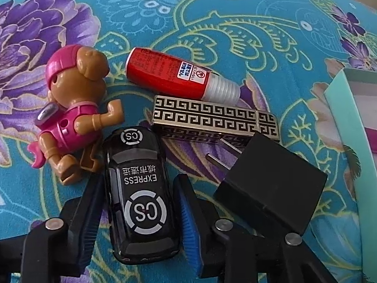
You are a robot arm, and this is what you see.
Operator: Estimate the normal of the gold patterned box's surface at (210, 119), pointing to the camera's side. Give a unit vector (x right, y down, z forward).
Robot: [0.16, -0.43, -0.89]
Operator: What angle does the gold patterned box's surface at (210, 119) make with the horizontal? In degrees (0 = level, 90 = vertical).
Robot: 1°
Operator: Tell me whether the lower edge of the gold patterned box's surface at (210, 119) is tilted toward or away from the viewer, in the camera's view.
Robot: toward the viewer
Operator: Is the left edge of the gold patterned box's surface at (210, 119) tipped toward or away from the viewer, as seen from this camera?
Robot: toward the viewer
